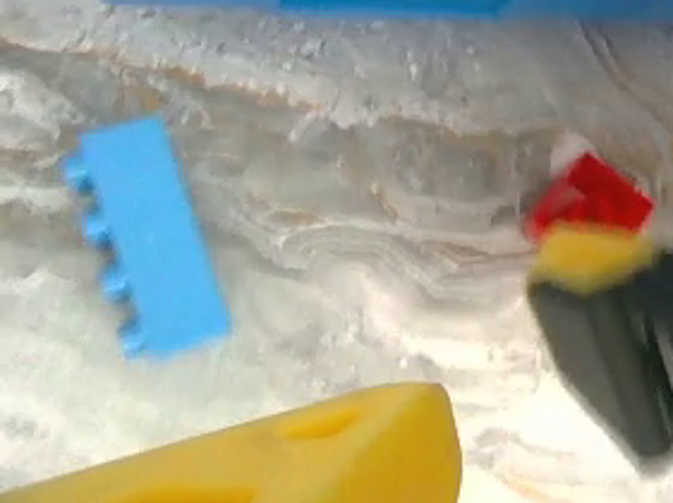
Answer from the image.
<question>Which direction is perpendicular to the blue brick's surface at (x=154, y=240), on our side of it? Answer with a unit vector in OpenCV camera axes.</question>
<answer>(0.09, -0.09, -0.99)</answer>
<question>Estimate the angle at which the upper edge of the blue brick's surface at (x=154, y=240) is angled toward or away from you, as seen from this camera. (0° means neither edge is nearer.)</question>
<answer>6 deg away</answer>
